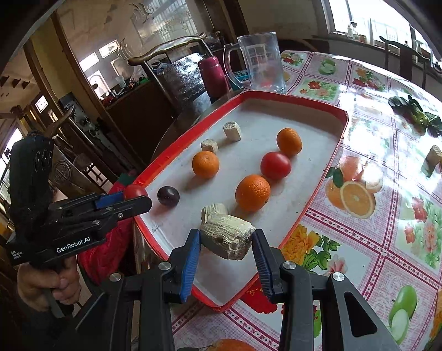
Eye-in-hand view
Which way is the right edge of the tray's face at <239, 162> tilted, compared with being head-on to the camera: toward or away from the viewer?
toward the viewer

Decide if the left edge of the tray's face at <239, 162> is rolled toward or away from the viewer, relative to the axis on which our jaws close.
away from the viewer

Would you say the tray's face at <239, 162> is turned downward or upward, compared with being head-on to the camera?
upward

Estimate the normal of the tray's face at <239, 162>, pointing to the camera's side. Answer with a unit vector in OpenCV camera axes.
[-0.29, -0.64, -0.71]

